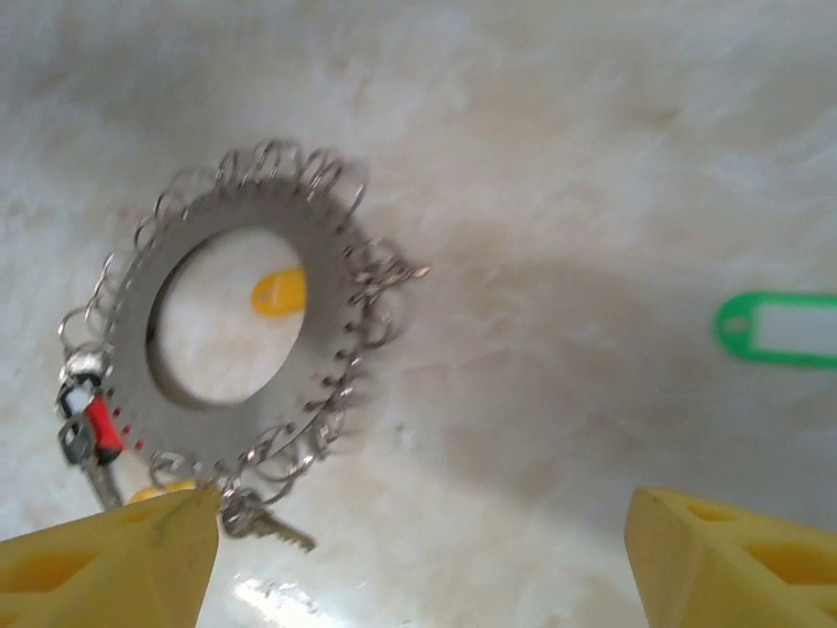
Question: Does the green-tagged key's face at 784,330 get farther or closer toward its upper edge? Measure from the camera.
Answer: Farther

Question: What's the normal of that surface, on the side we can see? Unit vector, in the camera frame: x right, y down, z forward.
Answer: [-0.34, -0.27, -0.90]

